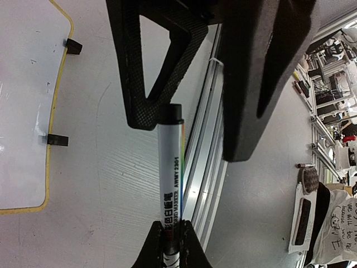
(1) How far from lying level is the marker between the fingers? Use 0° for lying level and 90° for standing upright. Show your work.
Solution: Ends: upper (171, 104); lower (171, 267)
Axis, lower to upper (right, down, forward): (0.01, -0.98, -0.21)
Up: (0.46, -0.20, -0.86)
Result: 23 degrees.
